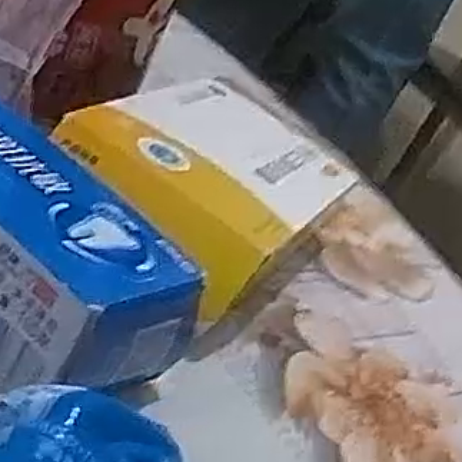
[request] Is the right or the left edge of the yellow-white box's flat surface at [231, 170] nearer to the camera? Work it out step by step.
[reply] Normal (right, down, forward): x=0.48, y=-0.77, z=-0.42
Result: left
